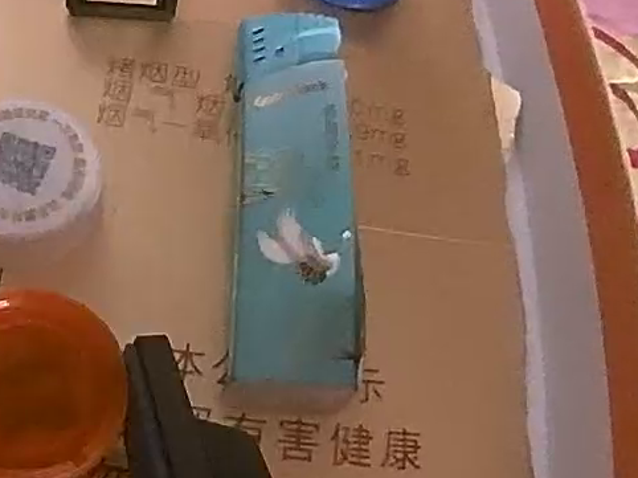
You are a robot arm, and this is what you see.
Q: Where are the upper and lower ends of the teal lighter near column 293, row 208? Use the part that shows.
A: column 287, row 14 and column 290, row 403
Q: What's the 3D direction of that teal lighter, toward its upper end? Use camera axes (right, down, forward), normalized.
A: [-0.02, -0.88, 0.47]
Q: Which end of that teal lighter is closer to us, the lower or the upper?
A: lower
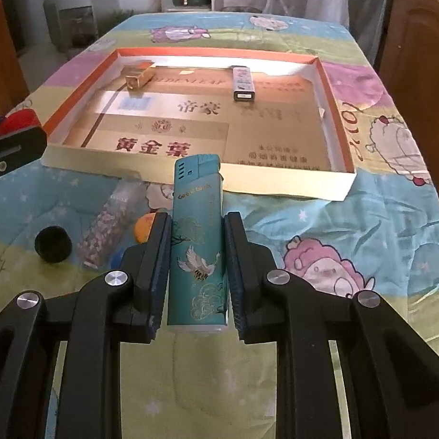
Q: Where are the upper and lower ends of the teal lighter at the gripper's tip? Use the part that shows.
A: column 195, row 153 and column 198, row 326
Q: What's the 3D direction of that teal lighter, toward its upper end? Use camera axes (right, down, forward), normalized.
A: [-0.05, -0.88, 0.47]
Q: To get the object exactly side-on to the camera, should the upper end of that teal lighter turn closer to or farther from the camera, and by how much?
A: turn it 27° closer to the camera
